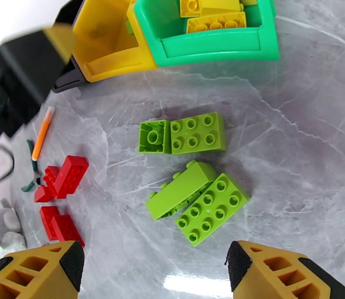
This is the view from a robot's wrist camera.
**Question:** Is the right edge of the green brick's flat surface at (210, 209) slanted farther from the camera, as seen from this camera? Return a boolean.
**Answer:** False

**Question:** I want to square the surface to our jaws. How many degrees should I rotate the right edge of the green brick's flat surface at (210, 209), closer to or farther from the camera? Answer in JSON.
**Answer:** {"turn": "farther", "degrees": 36}

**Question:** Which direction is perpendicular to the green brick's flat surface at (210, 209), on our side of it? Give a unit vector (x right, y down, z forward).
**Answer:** (-0.52, -0.11, -0.85)

